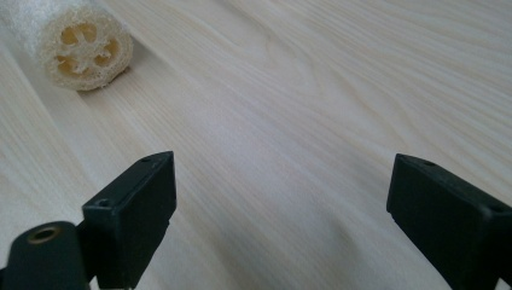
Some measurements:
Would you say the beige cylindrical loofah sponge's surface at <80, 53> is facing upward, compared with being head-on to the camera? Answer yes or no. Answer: No.
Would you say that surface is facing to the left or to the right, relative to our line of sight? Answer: Right.
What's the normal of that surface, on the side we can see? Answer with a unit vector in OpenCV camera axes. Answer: [0.71, 0.62, -0.34]
